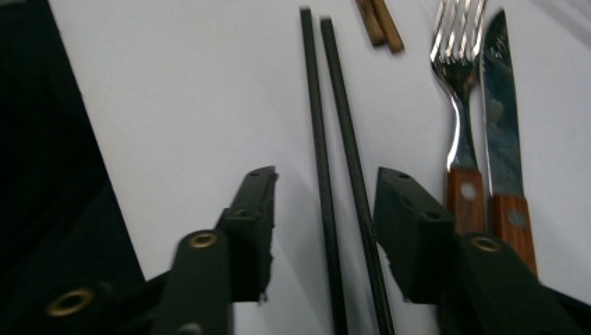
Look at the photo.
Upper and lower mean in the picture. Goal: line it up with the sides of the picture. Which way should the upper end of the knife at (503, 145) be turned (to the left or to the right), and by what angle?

Turn it right by 5°.

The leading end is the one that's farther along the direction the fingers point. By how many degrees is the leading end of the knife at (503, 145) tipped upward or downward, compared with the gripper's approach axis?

Up by 49°.

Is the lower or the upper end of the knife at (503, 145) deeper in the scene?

Upper.

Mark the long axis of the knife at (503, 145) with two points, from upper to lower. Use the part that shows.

(491, 13) and (514, 276)

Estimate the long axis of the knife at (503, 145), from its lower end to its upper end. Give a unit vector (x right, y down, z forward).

x=0.20, y=-0.89, z=0.40

